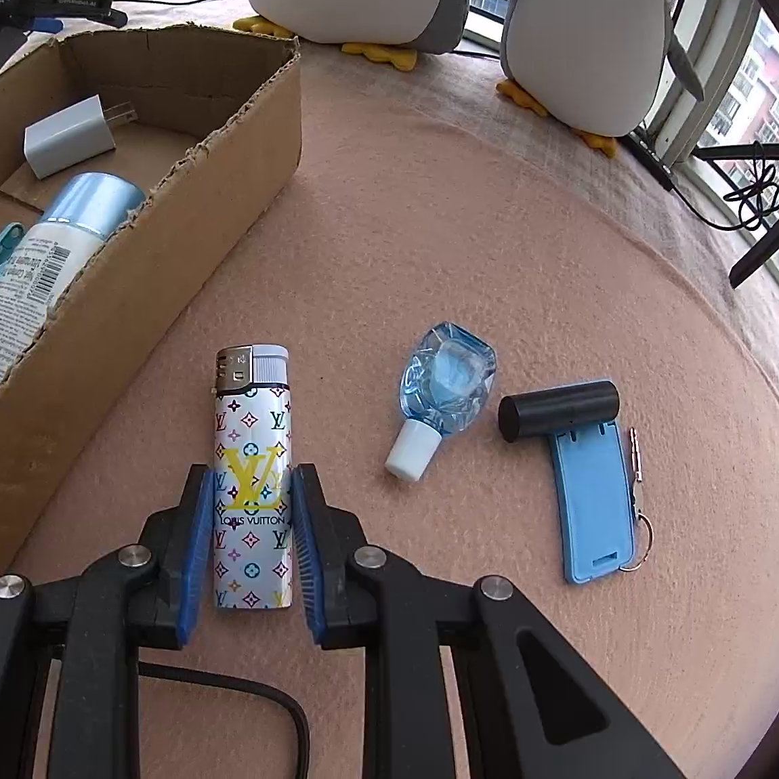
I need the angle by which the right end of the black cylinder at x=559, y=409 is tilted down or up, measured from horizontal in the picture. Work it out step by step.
Ends: right x=619, y=396; left x=498, y=421
Result: 12° up
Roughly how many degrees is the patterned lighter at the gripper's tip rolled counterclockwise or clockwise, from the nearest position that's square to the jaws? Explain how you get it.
Ends: upper x=250, y=345; lower x=255, y=608
Axis, lower to upper (right, down, forward): (-0.08, -0.98, 0.17)
Fingers: (-0.31, -0.30, 0.90)
Result: 1° counterclockwise
